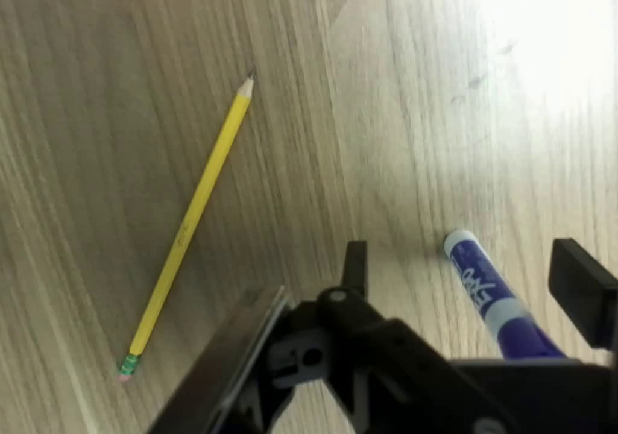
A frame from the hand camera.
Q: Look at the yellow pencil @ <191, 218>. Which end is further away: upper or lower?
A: Lower.
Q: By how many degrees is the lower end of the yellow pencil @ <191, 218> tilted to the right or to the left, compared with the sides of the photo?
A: 23 degrees left.
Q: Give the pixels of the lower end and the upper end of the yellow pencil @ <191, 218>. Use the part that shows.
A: <122, 381> and <253, 71>
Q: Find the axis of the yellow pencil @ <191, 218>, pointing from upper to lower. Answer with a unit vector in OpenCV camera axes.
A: x=-0.42, y=0.85, z=0.31
